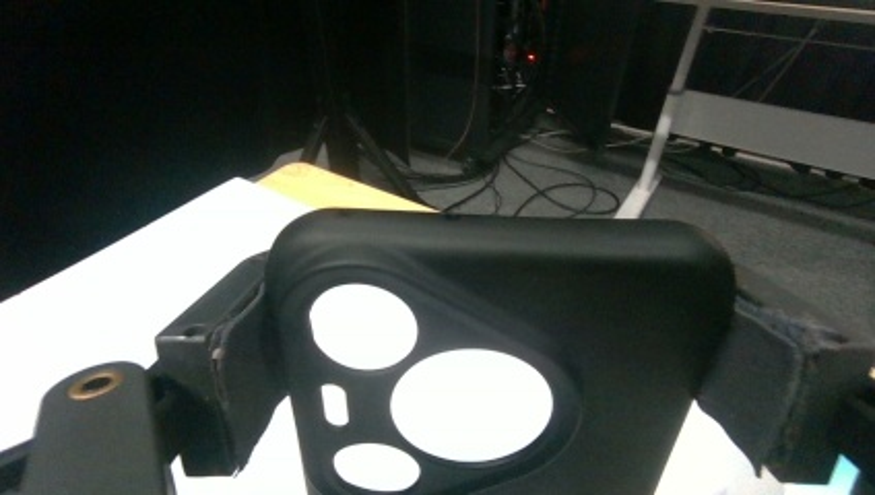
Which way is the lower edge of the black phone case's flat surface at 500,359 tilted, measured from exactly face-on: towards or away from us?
Away from us.
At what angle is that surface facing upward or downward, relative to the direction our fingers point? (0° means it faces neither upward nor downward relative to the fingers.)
4° downward.
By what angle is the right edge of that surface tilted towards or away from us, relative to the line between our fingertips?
2° towards us.
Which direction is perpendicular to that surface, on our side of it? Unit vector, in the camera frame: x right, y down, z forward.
(-0.03, 0.38, -0.92)
